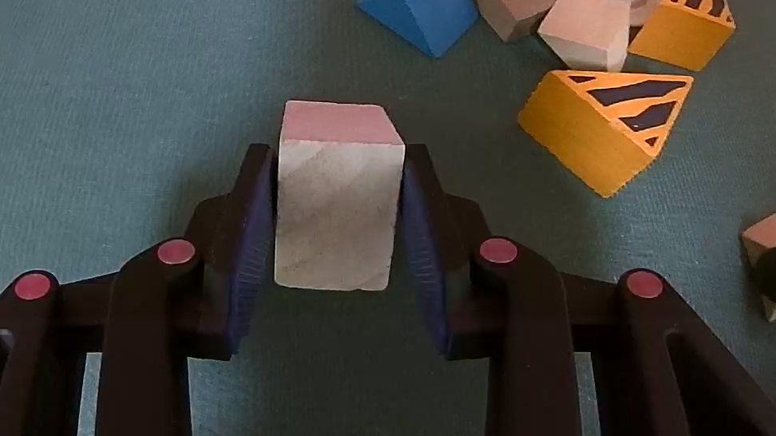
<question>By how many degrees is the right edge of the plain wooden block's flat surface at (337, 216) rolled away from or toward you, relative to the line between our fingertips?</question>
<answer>Away from me by 1°.</answer>
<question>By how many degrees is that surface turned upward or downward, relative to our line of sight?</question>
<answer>Downward by 33°.</answer>
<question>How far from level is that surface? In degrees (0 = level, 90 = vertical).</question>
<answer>51°.</answer>
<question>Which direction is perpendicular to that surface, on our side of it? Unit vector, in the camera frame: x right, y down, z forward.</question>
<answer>x=0.11, y=0.54, z=-0.84</answer>
